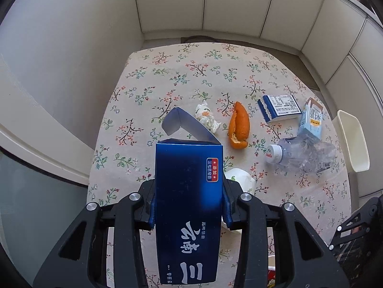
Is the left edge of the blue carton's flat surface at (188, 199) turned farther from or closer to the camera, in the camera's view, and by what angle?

Closer to the camera by 5 deg

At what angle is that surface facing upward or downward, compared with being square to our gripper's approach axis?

Upward by 26 deg

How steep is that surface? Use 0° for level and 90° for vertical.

16 deg

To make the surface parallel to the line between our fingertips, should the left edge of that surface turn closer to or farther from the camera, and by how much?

Turn it farther from the camera by 5 deg

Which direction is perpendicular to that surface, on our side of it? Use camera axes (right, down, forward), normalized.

(0.11, -0.10, -0.99)

